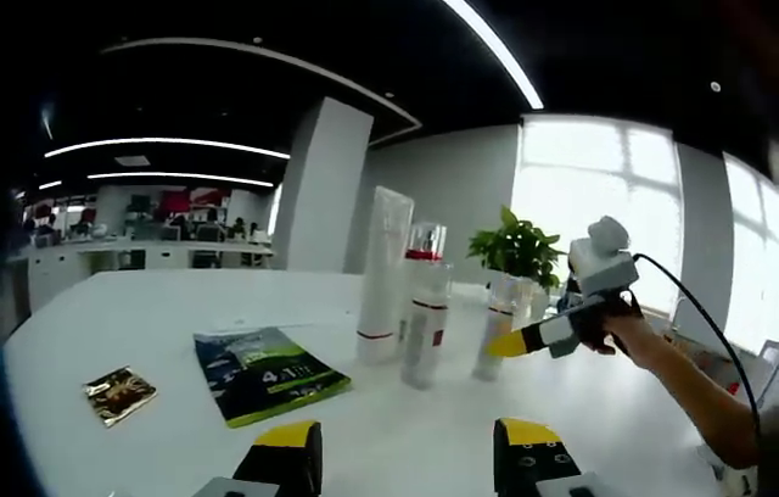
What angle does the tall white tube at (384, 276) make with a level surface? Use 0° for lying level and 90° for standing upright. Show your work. Ends: upper (394, 188); lower (376, 364)
Axis, lower to upper (right, down, forward): [0.11, -0.99, 0.00]
Up: [0.17, -0.99, 0.00]
Result: 86°.
